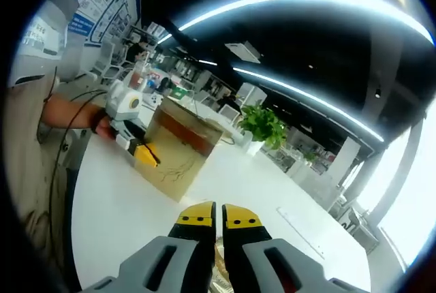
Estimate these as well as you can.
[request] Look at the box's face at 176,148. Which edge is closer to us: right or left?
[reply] Right.
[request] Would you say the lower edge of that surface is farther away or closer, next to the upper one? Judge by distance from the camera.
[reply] Farther away.
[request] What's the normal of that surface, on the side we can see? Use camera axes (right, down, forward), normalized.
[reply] x=-0.16, y=0.26, z=-0.95
